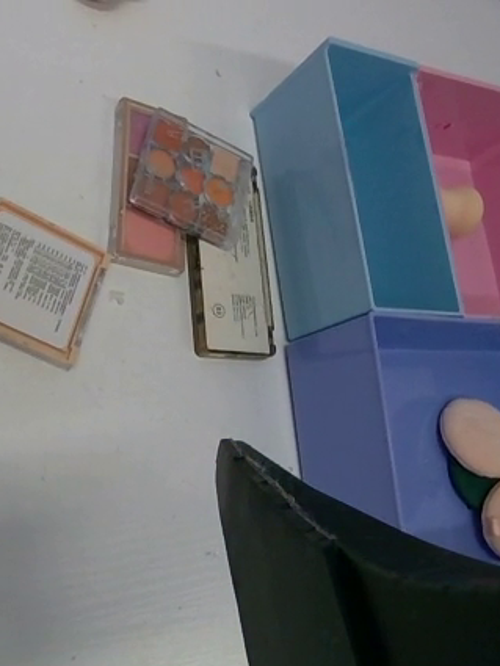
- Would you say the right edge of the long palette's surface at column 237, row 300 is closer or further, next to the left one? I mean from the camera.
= further
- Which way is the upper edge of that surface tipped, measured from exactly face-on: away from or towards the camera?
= away
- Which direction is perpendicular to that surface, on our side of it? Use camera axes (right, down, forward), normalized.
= [0.60, -0.26, -0.76]
